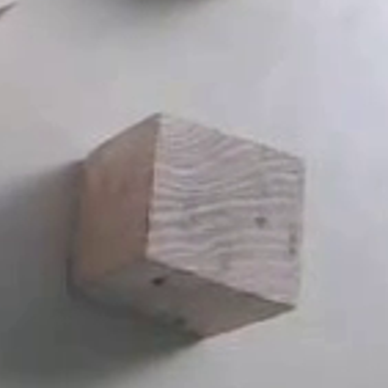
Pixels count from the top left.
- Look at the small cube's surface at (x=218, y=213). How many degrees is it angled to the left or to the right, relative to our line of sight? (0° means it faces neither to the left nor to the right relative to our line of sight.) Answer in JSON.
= {"direction": "right", "degrees": 32}
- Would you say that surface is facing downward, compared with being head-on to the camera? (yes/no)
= No
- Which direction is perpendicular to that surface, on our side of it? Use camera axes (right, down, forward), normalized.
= [0.50, -0.28, -0.82]
